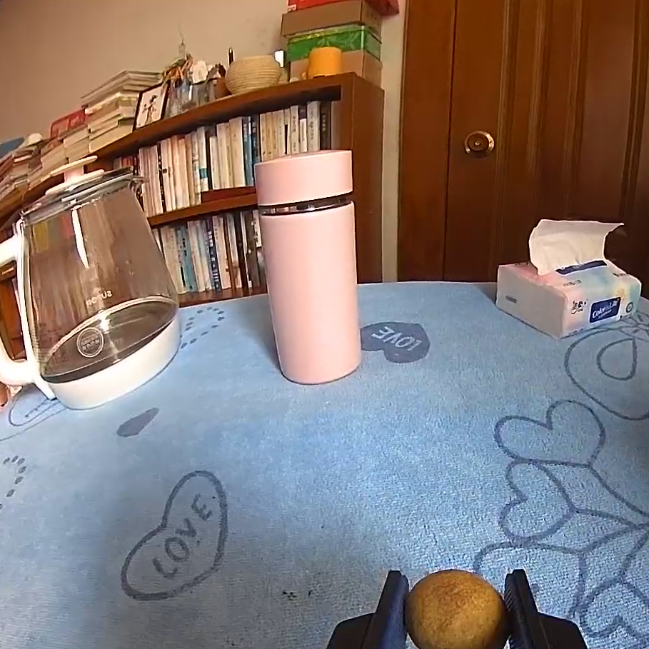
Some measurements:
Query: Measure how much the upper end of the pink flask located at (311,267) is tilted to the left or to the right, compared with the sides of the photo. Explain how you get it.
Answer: Ends: upper (305,152); lower (323,382)
Result: To the left by 4 deg.
